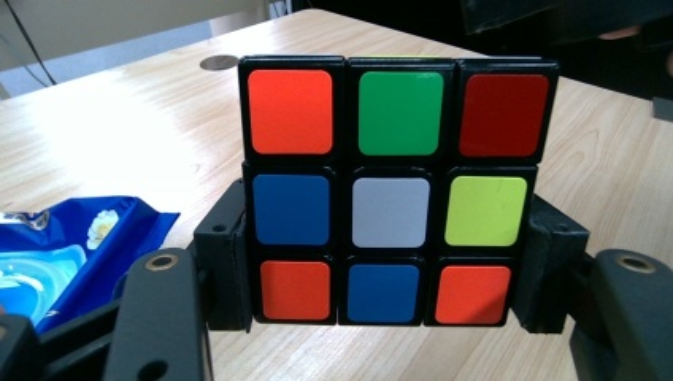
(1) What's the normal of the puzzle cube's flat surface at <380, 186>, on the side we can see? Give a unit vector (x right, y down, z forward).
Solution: x=-0.03, y=0.33, z=-0.94
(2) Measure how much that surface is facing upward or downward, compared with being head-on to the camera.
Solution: 19 degrees down
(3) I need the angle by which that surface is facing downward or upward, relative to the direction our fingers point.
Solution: 2 degrees down
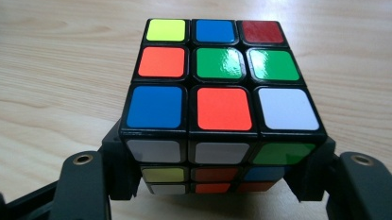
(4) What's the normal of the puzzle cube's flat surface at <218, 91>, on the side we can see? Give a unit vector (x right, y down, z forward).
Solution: x=0.04, y=-0.54, z=-0.84
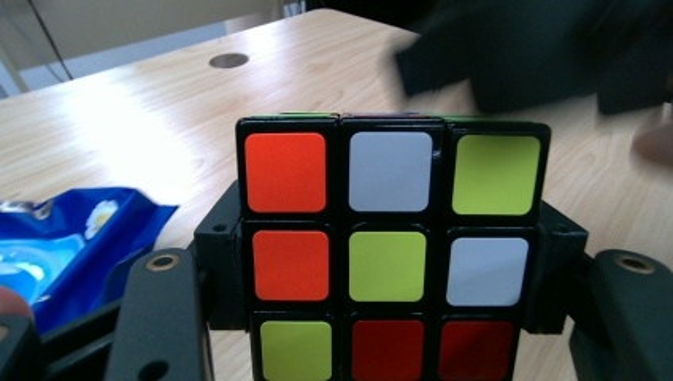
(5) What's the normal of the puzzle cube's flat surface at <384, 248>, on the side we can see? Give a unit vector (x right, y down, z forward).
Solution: x=-0.03, y=0.17, z=-0.98
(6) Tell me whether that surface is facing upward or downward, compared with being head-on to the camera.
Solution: Down
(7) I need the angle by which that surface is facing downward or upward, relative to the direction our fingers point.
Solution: 8 degrees up
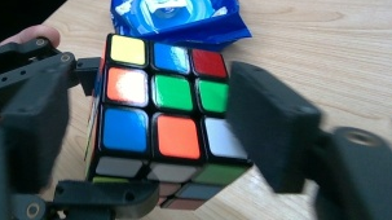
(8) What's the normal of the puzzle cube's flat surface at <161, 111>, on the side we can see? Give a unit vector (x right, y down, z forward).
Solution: x=0.37, y=-0.50, z=-0.78
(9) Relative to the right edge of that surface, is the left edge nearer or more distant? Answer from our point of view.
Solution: Nearer
